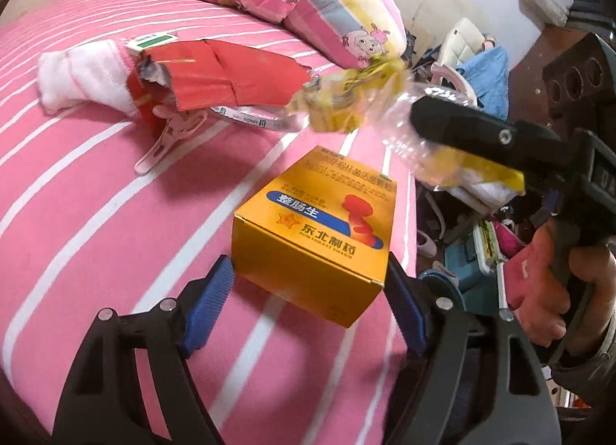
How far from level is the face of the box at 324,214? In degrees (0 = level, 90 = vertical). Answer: 20°
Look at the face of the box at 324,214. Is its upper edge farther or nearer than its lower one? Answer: farther
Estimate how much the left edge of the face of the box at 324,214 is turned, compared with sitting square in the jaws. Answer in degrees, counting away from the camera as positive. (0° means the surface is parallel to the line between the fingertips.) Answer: -13
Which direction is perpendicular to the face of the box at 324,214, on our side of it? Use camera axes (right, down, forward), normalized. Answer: x=0.24, y=-0.74, z=-0.62
